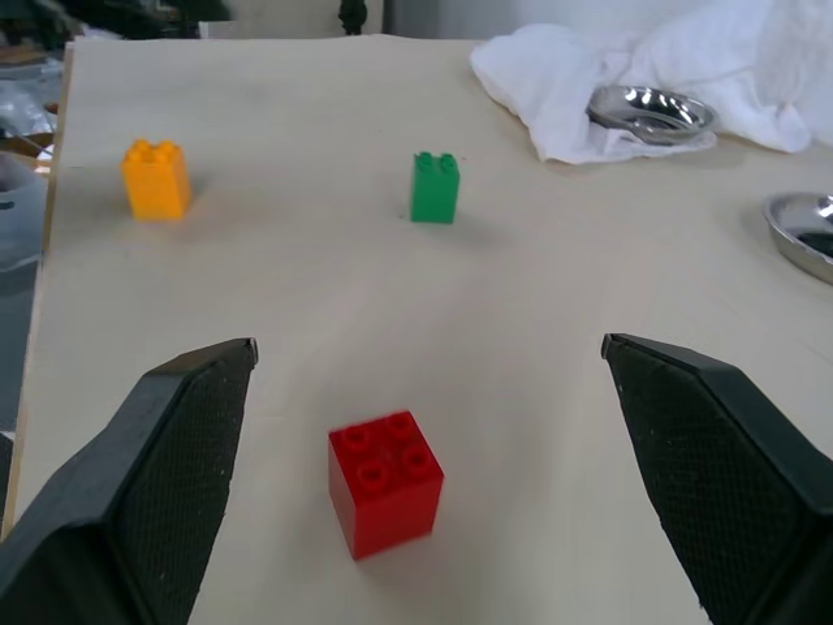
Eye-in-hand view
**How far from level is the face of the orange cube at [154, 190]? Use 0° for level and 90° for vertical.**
87°

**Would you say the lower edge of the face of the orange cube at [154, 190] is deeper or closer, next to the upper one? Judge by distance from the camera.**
Deeper

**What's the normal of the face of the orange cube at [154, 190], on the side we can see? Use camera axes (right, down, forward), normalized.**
x=0.18, y=0.61, z=-0.77

